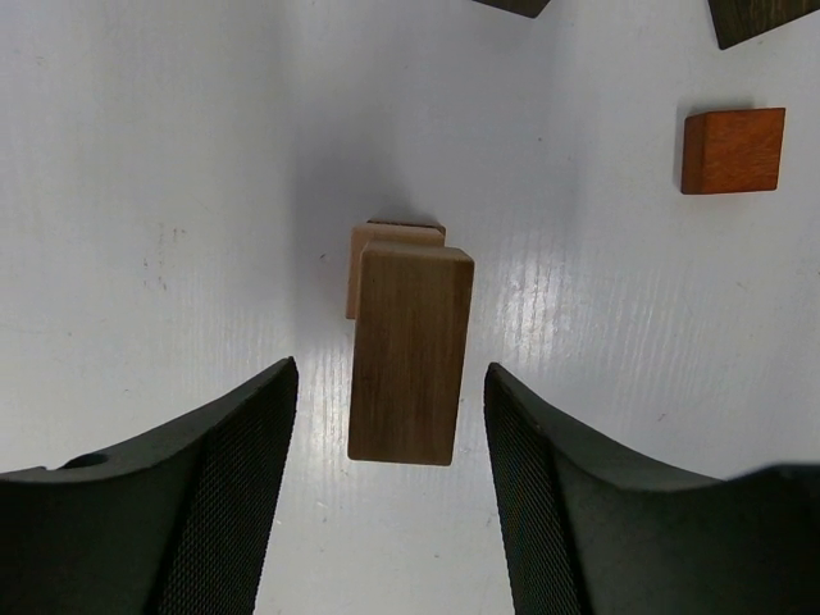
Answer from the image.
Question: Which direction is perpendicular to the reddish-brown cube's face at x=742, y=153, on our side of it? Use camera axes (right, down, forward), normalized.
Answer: (0.01, 0.25, -0.97)

